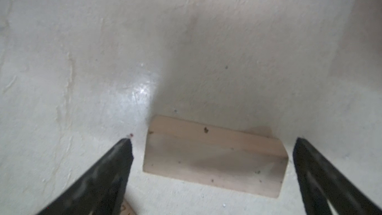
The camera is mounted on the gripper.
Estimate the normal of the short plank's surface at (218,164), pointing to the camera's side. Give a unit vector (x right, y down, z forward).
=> [-0.10, 0.45, -0.89]
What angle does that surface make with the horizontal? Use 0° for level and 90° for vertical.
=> 2 degrees
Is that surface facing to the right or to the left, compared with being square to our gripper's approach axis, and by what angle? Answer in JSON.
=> {"direction": "none", "degrees": 0}
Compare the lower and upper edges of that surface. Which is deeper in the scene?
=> the lower edge
